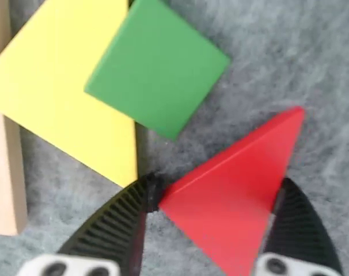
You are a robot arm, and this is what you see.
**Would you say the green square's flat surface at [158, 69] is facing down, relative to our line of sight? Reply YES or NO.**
YES

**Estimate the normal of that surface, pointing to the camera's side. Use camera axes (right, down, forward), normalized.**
x=0.15, y=0.41, z=-0.90

